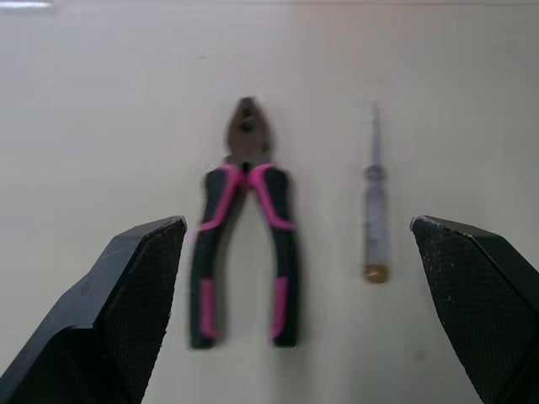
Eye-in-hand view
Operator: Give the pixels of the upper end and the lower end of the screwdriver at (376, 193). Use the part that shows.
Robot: (375, 103) and (376, 282)
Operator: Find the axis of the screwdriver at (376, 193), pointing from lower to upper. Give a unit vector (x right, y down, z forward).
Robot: x=0.17, y=-0.83, z=0.53
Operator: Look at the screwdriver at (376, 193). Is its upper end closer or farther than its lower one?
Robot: Farther
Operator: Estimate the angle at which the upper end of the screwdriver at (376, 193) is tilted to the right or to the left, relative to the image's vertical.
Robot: 0 degrees
